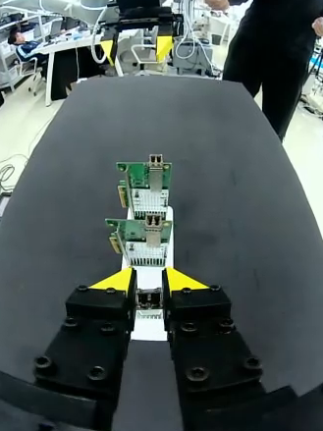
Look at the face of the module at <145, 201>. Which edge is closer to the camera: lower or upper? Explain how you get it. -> Normal (right, down, forward): [-0.04, 0.83, -0.56]
Result: The upper edge.
